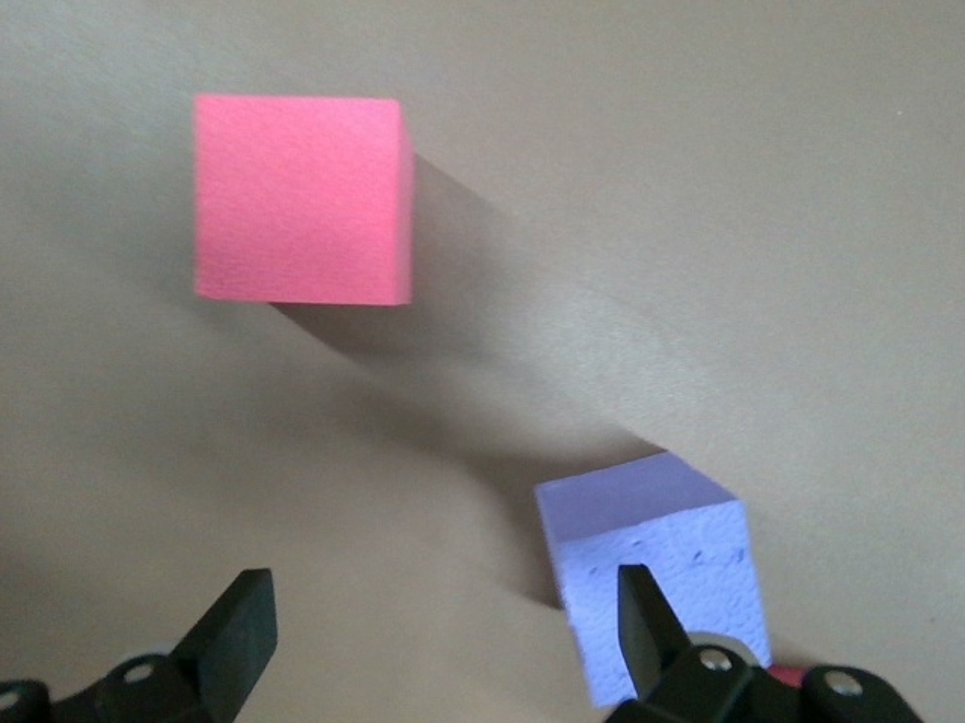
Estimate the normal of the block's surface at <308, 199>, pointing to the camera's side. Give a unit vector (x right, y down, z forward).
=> [0.01, 0.08, -1.00]
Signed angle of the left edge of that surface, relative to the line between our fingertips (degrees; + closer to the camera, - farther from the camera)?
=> 0
